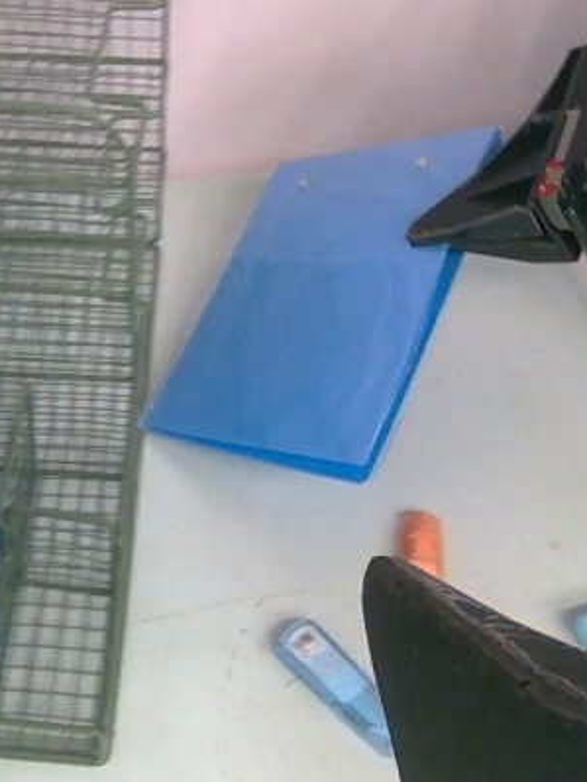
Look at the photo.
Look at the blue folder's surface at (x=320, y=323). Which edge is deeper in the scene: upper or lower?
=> Upper
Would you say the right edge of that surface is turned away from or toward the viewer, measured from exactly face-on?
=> Toward
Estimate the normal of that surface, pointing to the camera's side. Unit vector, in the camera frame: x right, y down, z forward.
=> [-0.44, -0.59, -0.68]
